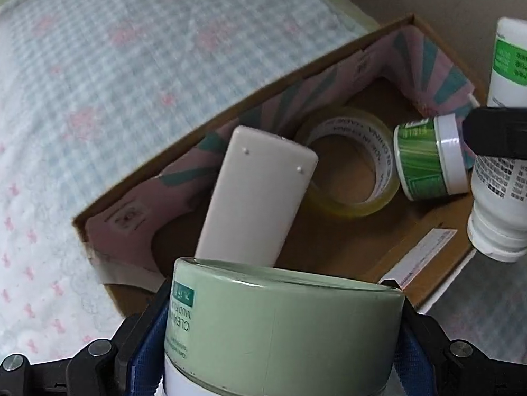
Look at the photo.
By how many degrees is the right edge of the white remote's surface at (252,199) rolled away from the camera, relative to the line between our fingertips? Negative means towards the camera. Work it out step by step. Normal (right, down, forward): [0.02, 0.32, -0.95]
Line between the fingertips: [1.00, 0.01, -0.04]
Result: 4
